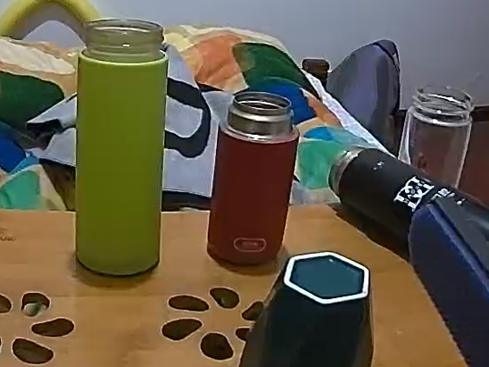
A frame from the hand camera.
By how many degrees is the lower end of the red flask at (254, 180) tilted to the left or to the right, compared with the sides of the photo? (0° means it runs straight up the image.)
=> Left by 6°
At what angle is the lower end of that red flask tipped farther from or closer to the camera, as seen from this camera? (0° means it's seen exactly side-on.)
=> Farther by 22°
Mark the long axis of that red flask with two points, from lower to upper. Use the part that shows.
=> (243, 268) and (263, 91)
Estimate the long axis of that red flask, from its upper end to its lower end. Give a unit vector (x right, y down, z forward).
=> [-0.09, 0.93, 0.37]
